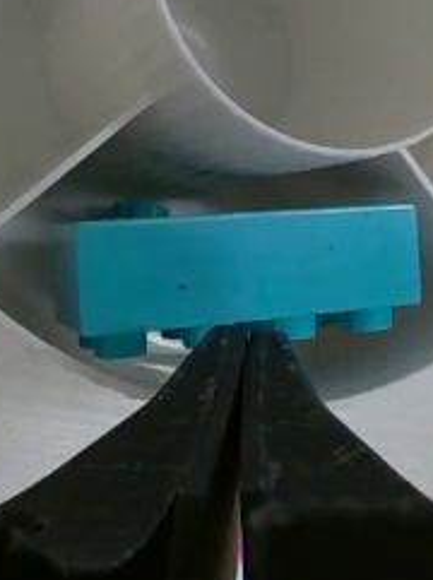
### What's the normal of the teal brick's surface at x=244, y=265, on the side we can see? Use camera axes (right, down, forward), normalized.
(0.28, 0.07, -0.96)

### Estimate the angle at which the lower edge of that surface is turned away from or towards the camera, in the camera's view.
3° away from the camera.

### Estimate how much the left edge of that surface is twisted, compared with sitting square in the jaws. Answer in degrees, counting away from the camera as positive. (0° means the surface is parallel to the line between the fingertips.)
-20

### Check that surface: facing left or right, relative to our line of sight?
Right.

